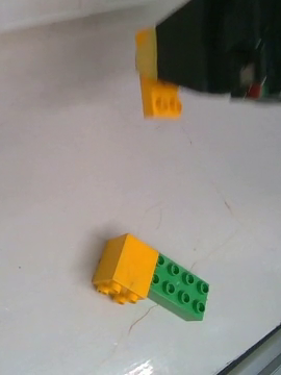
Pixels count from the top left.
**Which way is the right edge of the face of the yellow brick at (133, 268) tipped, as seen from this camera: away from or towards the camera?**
away from the camera

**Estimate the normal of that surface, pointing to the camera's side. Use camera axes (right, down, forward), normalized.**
(0.55, -0.27, -0.79)

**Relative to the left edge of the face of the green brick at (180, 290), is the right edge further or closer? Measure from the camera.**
further

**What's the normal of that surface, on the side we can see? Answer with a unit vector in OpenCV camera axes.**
(0.58, -0.23, -0.78)

